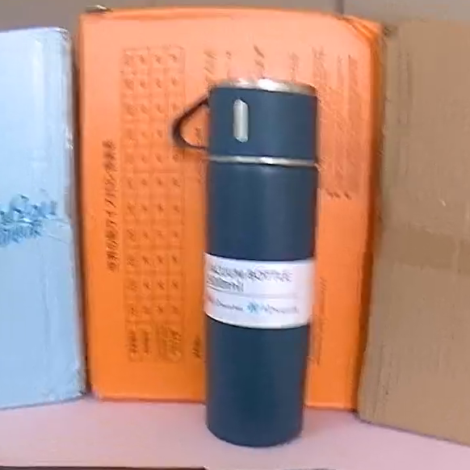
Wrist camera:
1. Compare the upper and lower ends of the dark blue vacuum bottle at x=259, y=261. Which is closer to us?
the upper end
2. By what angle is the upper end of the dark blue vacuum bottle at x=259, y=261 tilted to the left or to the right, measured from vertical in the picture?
2 degrees to the right
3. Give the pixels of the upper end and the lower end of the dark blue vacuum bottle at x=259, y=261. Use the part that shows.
x=263, y=79 and x=251, y=446
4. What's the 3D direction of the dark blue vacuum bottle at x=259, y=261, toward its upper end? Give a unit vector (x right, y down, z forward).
x=0.02, y=-0.99, z=-0.12
